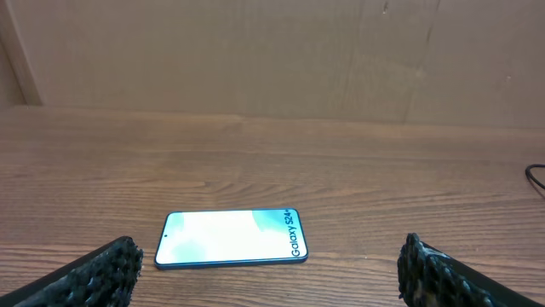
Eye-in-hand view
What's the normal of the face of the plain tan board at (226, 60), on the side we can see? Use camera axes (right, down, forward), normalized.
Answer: [0.01, 0.48, -0.88]
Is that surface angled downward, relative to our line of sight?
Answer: Yes
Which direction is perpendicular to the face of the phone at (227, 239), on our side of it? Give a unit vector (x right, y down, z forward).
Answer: [0.04, -0.85, -0.52]
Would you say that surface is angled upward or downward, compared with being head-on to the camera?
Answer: Upward
